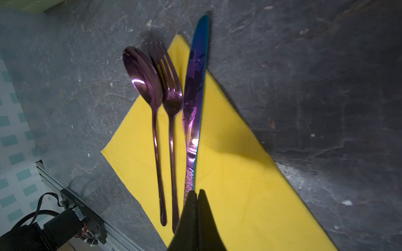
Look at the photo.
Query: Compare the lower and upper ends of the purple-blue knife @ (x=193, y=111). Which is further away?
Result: Lower.
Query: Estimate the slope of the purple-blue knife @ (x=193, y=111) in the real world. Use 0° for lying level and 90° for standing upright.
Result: 0°.
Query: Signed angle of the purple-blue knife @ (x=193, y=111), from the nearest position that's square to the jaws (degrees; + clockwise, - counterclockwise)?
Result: 4
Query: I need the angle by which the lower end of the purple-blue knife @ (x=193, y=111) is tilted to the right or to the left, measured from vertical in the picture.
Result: 3° left.
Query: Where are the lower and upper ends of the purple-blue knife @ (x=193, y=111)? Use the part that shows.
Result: (x=188, y=202) and (x=198, y=14)
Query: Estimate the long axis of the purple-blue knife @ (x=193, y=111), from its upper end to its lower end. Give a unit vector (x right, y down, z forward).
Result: x=-0.07, y=0.93, z=0.37
